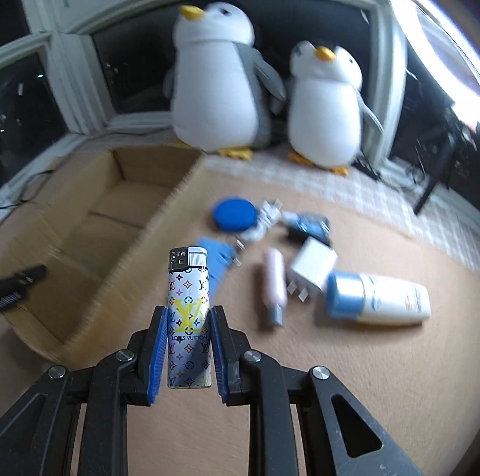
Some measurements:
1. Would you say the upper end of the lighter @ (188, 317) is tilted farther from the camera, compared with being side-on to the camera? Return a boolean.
True
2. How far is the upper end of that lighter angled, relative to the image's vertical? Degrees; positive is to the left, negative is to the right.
0
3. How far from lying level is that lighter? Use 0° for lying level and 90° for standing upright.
13°.
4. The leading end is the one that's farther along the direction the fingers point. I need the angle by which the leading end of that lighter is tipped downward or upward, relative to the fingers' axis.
Up by 52°.
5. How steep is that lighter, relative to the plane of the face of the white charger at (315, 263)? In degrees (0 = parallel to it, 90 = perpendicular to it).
12°.
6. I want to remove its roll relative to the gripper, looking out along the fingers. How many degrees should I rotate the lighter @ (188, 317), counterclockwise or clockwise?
0°.
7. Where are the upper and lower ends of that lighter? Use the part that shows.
(188, 246) and (189, 388)
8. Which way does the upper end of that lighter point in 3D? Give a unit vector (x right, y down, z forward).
(-0.10, -0.89, 0.45)
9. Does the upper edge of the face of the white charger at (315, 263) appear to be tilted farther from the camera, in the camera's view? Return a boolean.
True
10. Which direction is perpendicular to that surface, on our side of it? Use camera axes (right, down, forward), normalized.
(0.04, -0.63, -0.77)
